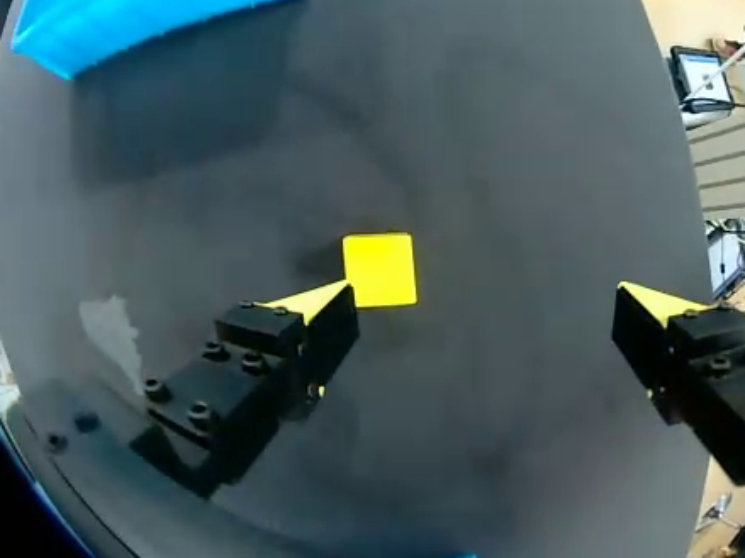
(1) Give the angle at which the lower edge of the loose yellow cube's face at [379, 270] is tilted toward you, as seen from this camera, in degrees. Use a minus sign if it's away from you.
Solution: -7
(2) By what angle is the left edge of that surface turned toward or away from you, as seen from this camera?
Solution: 0 degrees.
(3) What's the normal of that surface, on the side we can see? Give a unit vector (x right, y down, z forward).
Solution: (-0.01, 0.15, -0.99)
